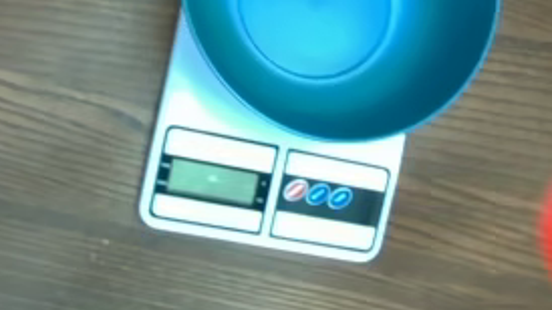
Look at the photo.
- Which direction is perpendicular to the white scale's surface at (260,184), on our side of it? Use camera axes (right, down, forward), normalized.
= x=0.17, y=0.13, z=-0.98
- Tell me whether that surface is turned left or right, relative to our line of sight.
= right
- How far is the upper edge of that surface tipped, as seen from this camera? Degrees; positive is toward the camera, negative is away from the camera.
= 10
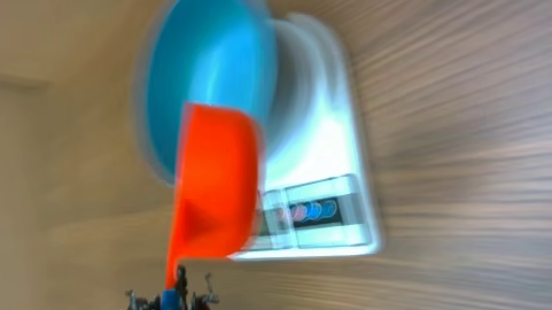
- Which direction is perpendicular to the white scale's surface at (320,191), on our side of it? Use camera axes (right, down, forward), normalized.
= x=-0.62, y=0.05, z=-0.78
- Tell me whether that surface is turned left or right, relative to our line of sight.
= left
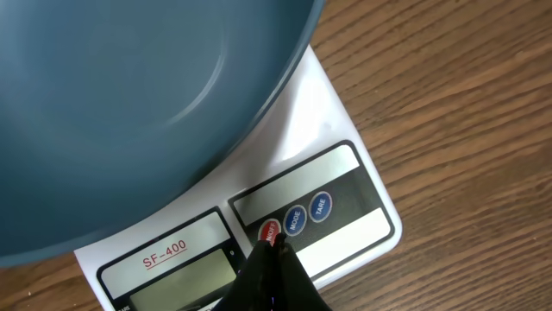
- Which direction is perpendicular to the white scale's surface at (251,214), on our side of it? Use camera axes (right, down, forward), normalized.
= x=0.04, y=0.01, z=-1.00
